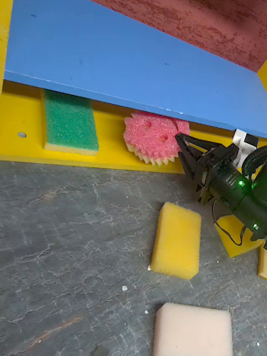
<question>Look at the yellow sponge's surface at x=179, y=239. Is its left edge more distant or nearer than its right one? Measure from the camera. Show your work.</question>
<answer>Normal (right, down, forward): [0.35, -0.58, -0.74]
Result: Nearer.</answer>
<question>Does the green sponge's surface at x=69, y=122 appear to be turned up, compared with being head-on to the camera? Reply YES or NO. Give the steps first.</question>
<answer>Normal (right, down, forward): [0.34, -0.56, -0.76]
Result: YES</answer>
